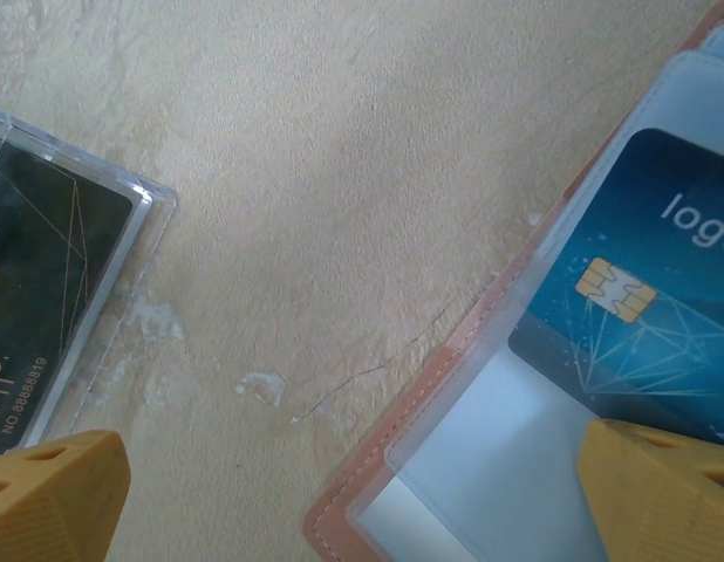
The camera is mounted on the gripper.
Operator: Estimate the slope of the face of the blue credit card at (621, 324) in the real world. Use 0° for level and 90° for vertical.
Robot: 18 deg
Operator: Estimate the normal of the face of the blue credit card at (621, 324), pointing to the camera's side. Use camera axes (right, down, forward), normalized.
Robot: (-0.55, -0.06, -0.83)
